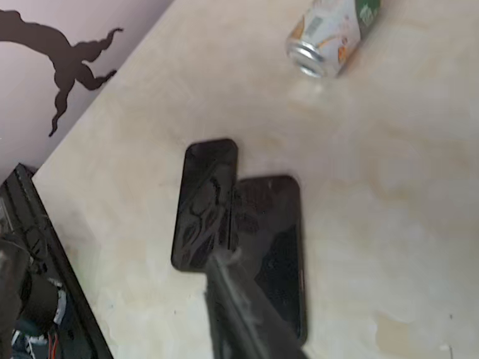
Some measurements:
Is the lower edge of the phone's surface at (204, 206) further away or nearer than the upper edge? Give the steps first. Normal (right, down, forward): [-0.45, -0.43, -0.78]
Result: Nearer
